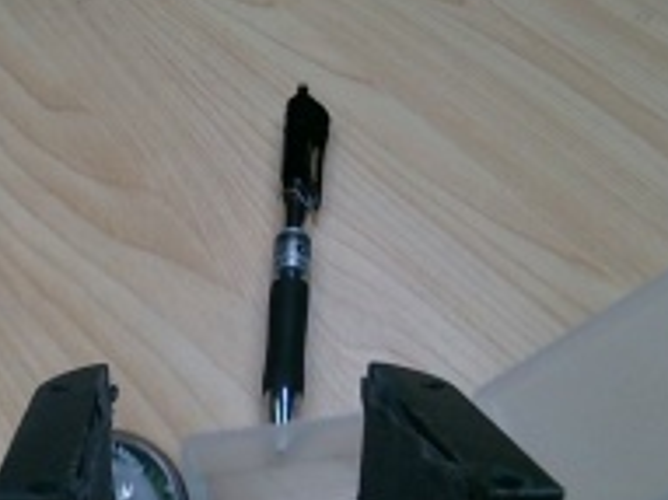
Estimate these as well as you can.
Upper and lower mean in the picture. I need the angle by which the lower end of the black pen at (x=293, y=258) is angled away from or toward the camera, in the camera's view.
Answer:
Toward by 45°.
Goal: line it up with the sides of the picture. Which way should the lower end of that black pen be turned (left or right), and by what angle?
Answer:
Turn it right by 5°.
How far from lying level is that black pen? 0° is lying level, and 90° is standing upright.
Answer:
1°.
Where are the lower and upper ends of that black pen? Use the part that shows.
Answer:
(x=277, y=421) and (x=309, y=85)
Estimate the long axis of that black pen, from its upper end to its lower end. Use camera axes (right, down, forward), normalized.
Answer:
[-0.03, 0.73, -0.68]
